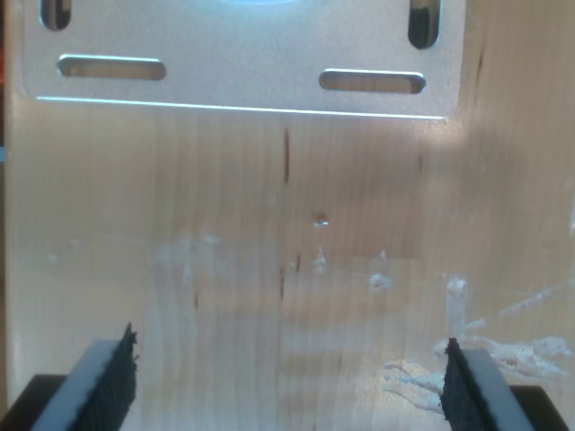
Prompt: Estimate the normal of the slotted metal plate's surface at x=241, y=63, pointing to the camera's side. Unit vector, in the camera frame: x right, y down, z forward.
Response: (-0.02, 0.16, -0.99)

